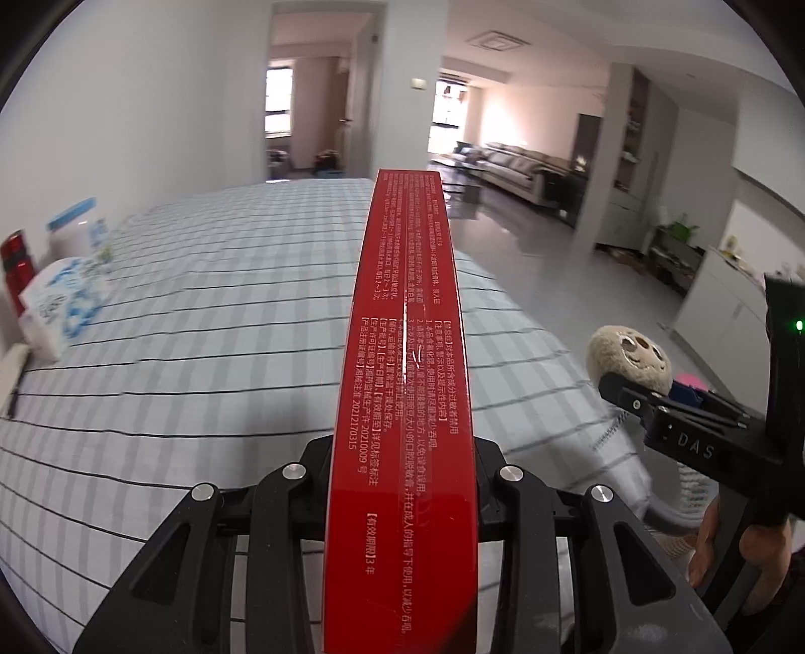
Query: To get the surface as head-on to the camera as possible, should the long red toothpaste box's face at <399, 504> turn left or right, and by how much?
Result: Turn it 1 deg left
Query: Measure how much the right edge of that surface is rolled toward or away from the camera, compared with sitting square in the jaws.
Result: 0 deg
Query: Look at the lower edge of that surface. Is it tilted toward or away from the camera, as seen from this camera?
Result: Toward
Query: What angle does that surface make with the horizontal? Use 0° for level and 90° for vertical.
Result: 12 deg
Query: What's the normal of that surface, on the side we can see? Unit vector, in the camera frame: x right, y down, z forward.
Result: x=0.02, y=-0.66, z=-0.75
